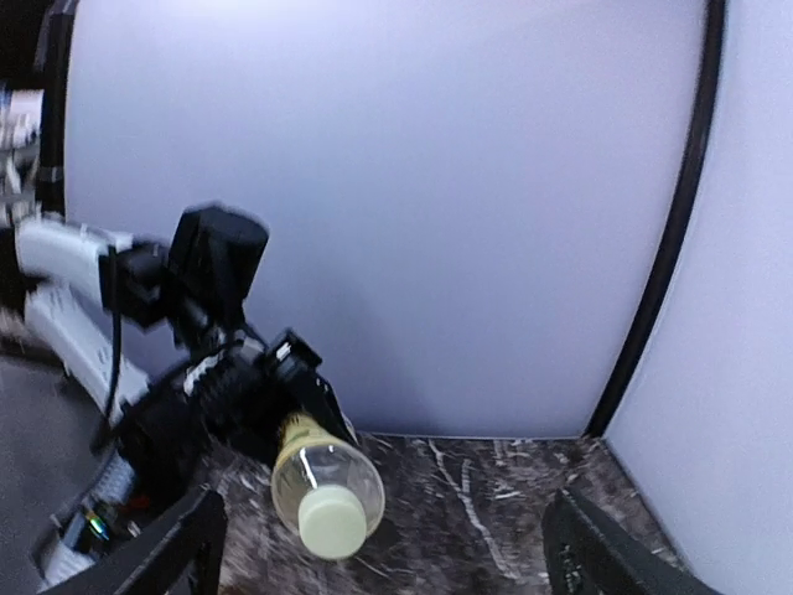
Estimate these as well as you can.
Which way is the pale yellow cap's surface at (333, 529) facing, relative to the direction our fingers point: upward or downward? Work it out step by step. Normal (right, down, forward): x=0.25, y=-0.11, z=-0.96
Fingers: x=-0.02, y=-0.43, z=0.90
Result: upward
